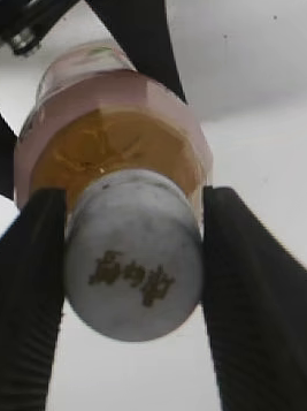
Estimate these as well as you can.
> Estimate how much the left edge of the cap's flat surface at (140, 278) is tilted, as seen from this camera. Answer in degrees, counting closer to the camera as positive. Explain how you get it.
Normal (right, down, forward): (0.10, 0.31, -0.95)
Result: 5
